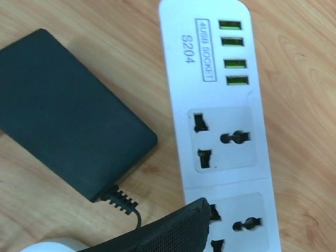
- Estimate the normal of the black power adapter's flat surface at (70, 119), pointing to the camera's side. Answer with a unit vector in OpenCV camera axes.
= [-0.01, -0.18, -0.98]
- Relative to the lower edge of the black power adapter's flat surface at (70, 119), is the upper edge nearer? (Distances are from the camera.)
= no
